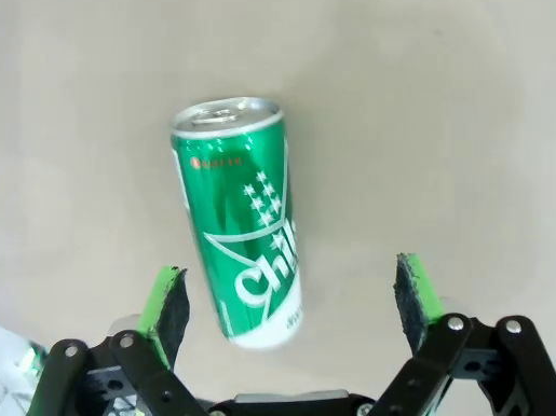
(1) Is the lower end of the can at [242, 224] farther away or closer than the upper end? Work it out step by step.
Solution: Ends: lower [268, 348]; upper [221, 99]
Axis, upper to lower (right, down, forward): x=0.12, y=0.89, z=0.45
Result: farther away
